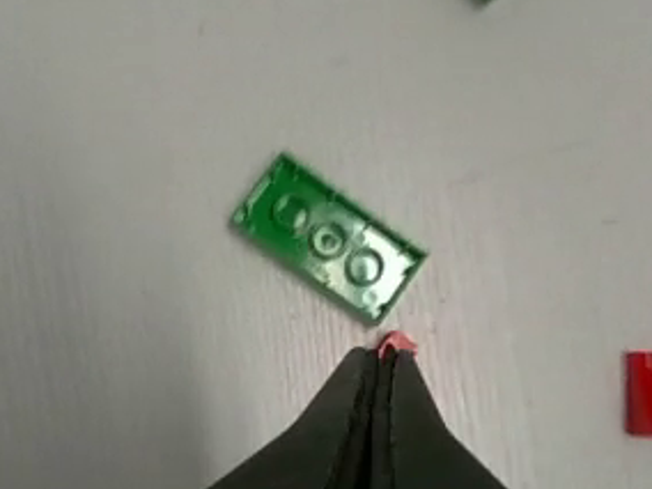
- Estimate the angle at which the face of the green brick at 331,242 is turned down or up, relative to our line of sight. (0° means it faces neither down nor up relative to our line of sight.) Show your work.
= Normal (right, down, forward): x=0.09, y=-0.03, z=-1.00
Result: up by 2°
